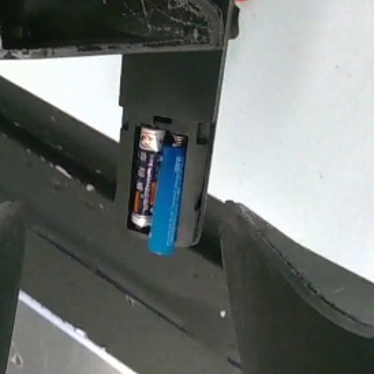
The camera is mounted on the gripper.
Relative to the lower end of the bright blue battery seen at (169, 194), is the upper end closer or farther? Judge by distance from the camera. Closer.
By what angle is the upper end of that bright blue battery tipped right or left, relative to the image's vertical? 7 degrees right.
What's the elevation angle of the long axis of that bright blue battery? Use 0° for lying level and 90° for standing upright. 9 degrees.
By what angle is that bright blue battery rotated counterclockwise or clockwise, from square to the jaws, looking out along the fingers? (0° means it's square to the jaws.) 9 degrees clockwise.
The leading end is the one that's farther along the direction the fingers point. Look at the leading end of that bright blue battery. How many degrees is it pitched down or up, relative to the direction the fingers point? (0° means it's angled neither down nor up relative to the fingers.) 47 degrees up.
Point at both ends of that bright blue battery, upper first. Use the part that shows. (176, 134) and (161, 254)
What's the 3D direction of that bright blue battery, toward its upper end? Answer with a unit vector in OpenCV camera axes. x=0.13, y=-0.98, z=-0.18
